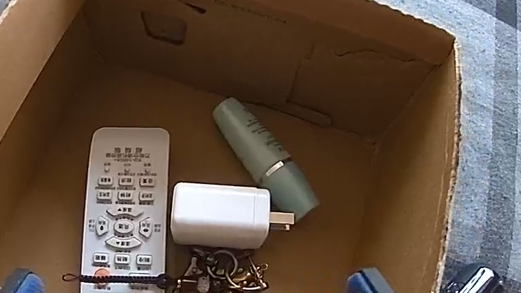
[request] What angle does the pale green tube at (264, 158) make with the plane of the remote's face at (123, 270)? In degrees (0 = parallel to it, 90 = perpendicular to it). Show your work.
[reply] Ends: lower (305, 214); upper (221, 102)
Axis, upper to lower (right, down, forward): [0.57, 0.75, -0.32]
Other normal: [0.14, -0.33, -0.93]
Result: 8°
